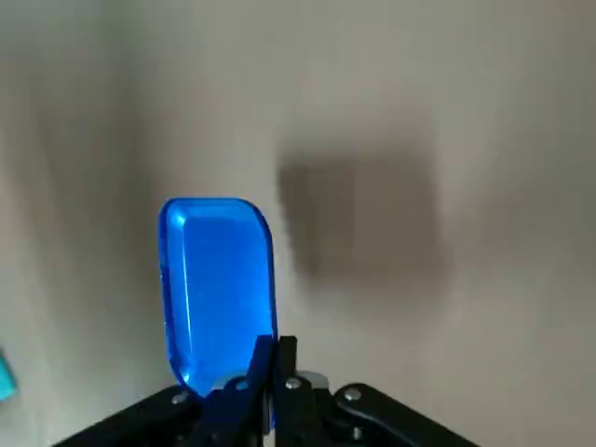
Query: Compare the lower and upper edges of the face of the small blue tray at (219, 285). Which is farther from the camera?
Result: Lower
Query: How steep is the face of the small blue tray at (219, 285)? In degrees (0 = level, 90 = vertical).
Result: 29°
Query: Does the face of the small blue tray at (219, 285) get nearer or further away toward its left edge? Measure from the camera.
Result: Further away
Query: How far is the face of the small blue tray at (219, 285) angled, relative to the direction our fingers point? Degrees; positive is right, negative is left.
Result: -5
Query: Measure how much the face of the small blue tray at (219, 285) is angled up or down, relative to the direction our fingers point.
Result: 1° down
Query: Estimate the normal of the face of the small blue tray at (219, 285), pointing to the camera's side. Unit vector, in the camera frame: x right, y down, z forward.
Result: x=-0.09, y=0.13, z=-0.99
